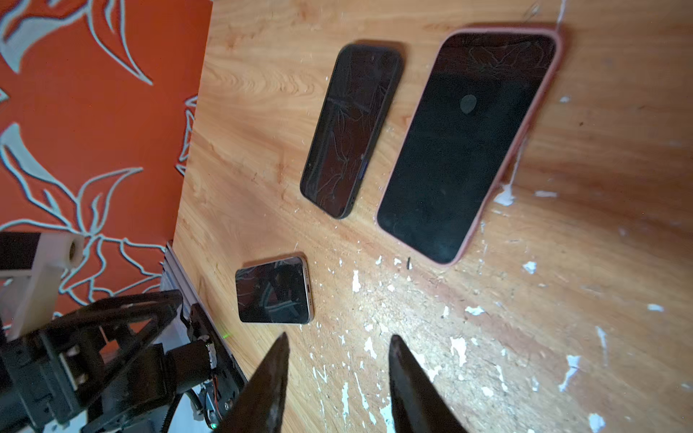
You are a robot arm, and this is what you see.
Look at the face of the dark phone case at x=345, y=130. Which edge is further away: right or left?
the left edge
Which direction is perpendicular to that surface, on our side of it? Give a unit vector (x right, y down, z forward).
(-0.61, 0.01, -0.79)
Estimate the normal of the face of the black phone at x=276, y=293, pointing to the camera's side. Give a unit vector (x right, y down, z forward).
(-0.60, 0.00, -0.80)
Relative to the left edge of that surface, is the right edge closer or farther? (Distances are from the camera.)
closer
